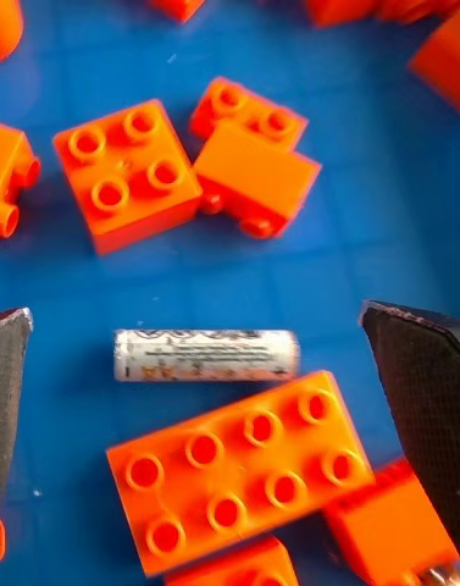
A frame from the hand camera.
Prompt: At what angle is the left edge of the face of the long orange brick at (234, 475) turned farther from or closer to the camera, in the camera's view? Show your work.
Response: Normal (right, down, forward): (0.15, -0.26, -0.96)
Result: closer by 9 deg

